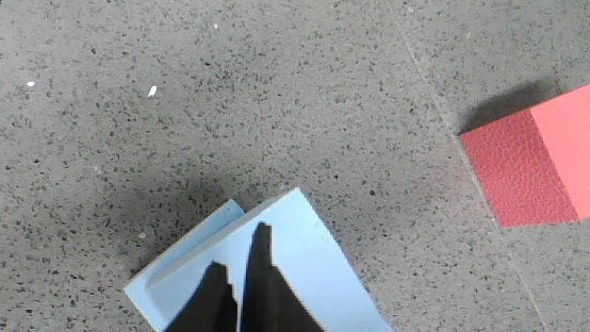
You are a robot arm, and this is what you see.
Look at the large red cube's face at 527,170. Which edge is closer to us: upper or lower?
The upper edge

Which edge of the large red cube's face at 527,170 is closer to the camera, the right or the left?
The right edge

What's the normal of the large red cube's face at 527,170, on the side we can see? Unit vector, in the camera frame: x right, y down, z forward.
[-0.88, 0.36, -0.30]

